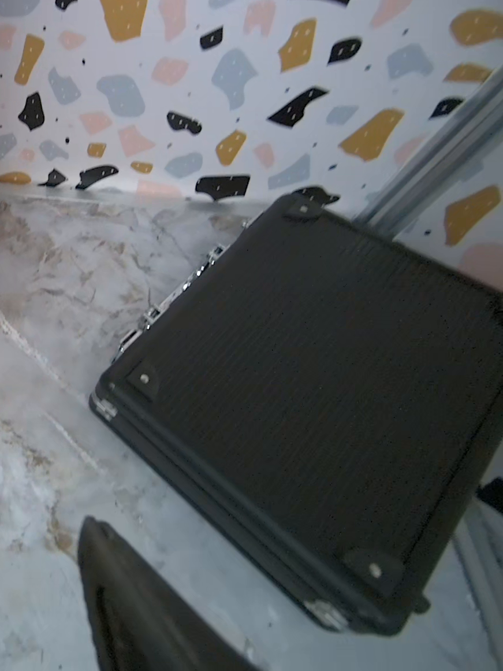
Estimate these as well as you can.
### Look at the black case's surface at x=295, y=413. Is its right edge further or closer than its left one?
further

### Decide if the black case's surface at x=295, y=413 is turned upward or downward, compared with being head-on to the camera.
up

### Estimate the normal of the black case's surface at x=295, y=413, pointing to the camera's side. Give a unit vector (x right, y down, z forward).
[0.43, -0.53, -0.73]

